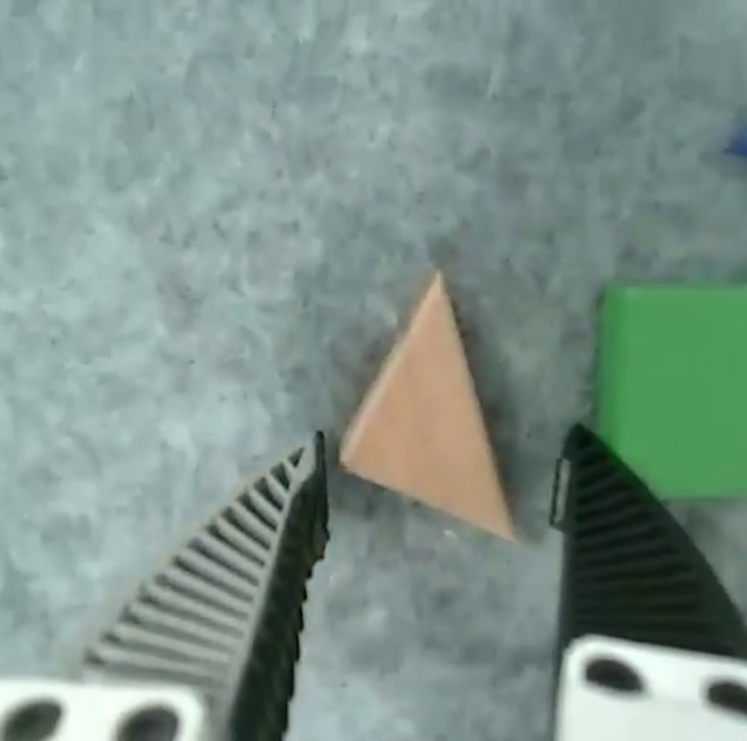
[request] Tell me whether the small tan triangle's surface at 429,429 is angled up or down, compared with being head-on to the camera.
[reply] down
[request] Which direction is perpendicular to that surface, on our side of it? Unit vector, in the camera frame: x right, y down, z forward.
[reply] [0.05, 0.22, -0.97]
